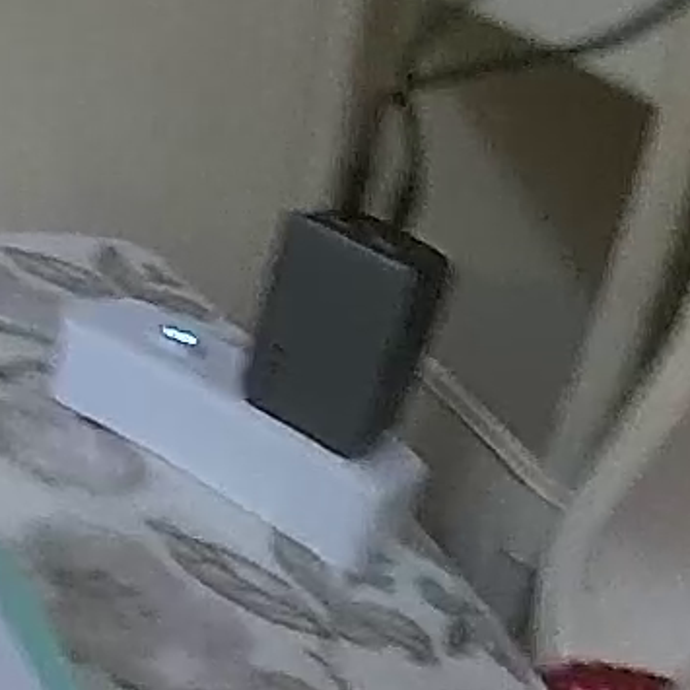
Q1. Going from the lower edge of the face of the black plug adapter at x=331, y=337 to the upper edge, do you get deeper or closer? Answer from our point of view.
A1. closer

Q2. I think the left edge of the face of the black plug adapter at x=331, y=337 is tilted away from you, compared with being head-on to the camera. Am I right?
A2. yep

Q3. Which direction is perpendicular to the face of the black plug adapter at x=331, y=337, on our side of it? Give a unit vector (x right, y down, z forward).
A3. x=-0.28, y=0.25, z=-0.93

